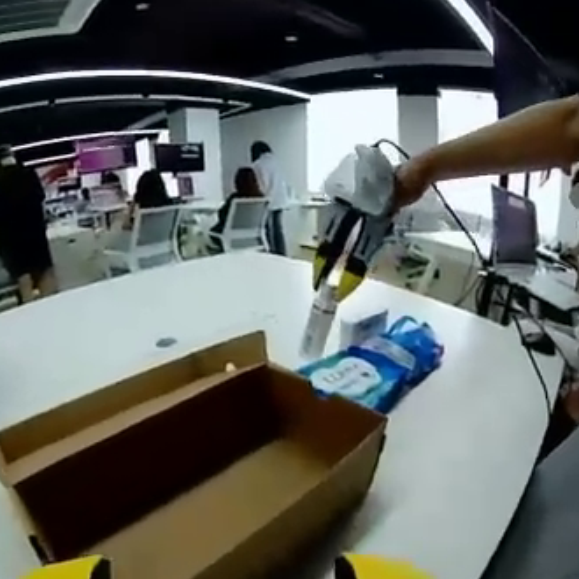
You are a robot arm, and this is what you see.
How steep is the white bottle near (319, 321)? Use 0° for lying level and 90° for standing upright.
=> 78 degrees
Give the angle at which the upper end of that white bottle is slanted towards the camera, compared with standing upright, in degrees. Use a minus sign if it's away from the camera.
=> 6
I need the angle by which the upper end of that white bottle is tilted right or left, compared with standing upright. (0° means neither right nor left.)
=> 10 degrees right
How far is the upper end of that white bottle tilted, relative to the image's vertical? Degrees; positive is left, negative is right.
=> -16
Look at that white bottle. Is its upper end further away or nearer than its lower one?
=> nearer
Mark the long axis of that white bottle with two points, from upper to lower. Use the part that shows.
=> (330, 284) and (309, 359)
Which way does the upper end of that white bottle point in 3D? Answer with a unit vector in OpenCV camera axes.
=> x=0.20, y=-0.90, z=-0.39
